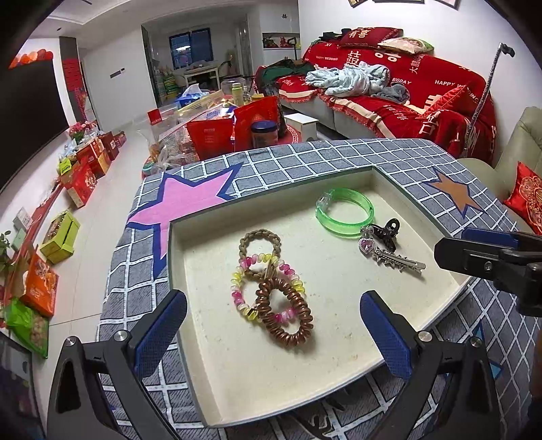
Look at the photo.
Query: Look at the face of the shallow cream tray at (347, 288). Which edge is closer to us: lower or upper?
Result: lower
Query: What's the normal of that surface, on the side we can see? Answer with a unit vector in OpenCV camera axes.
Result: [-0.07, -0.71, -0.71]
